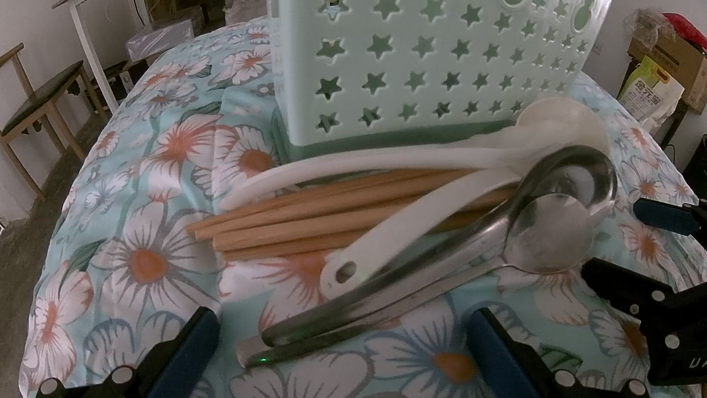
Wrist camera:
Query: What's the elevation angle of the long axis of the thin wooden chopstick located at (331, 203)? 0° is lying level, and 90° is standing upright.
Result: 7°.
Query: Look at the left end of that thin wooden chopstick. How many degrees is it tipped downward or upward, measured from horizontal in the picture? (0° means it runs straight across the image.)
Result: 12° downward.
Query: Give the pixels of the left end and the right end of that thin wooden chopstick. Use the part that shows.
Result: (193, 235) and (469, 176)
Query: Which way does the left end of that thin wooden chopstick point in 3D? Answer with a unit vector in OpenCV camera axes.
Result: (-0.98, 0.20, -0.01)
